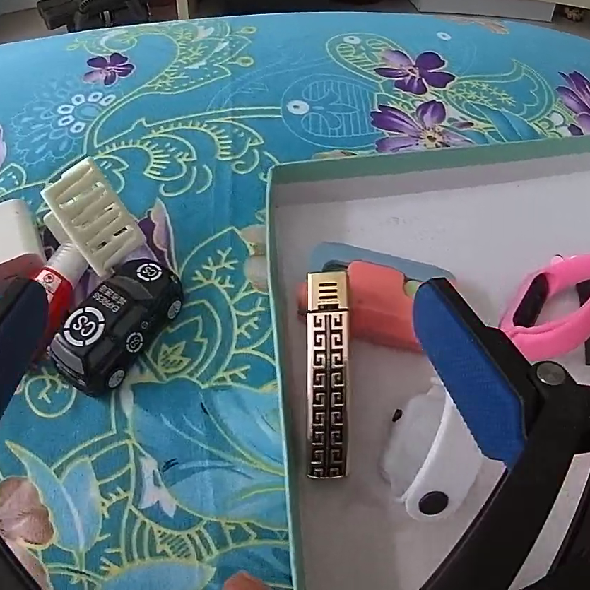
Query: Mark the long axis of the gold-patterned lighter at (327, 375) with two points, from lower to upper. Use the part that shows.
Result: (324, 478) and (326, 271)
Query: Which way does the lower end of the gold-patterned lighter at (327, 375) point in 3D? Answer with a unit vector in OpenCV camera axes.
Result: [0.01, 0.98, -0.20]
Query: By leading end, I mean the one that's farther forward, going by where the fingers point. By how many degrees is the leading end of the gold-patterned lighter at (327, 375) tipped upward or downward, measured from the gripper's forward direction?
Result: 46° up
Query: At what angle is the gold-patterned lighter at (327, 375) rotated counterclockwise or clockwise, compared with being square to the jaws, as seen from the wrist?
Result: 3° CW
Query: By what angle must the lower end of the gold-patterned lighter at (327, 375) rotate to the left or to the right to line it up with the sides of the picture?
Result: 0°
